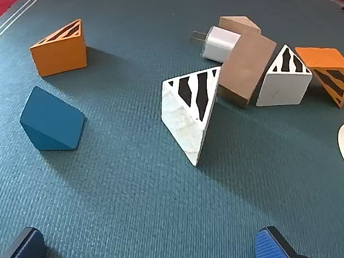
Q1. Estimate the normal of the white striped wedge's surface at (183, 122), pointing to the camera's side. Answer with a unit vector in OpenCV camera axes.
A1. [-0.86, 0.31, -0.41]

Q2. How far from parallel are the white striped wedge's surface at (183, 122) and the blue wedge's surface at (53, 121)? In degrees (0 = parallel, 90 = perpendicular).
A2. 56°

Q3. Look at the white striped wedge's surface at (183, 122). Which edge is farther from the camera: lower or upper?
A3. the lower edge

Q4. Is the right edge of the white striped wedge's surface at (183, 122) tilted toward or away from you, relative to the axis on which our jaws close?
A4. toward me

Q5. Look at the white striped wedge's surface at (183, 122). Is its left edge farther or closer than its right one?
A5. farther

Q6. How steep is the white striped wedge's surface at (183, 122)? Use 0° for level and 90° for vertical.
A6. 87°

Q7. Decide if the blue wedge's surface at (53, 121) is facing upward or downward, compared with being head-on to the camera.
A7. upward

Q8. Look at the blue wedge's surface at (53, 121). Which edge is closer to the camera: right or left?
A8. the left edge

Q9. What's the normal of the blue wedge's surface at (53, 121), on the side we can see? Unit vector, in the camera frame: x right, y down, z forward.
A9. [0.75, -0.40, -0.52]

